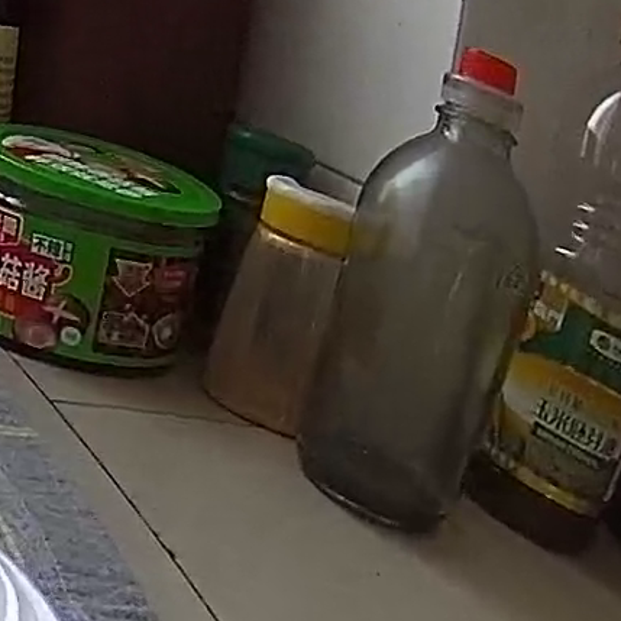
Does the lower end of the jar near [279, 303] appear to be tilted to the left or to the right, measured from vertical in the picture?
left
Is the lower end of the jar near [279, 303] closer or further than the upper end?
further
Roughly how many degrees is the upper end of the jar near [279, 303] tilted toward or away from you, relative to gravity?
away by 3 degrees
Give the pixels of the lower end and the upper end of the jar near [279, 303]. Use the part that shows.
[239, 416] and [315, 189]
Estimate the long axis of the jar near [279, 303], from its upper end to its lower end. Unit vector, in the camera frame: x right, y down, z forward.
x=-0.38, y=0.91, z=0.15
